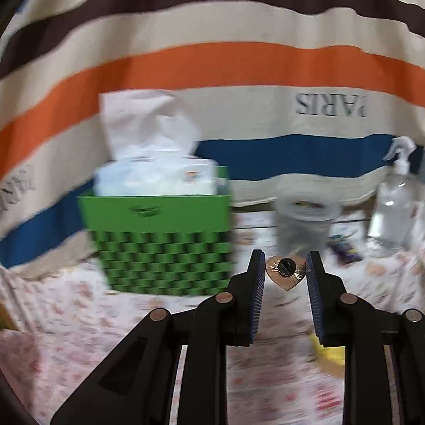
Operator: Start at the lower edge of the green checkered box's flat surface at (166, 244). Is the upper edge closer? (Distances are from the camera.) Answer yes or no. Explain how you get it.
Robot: Normal (right, down, forward): [-0.03, 0.41, -0.91]
Result: yes
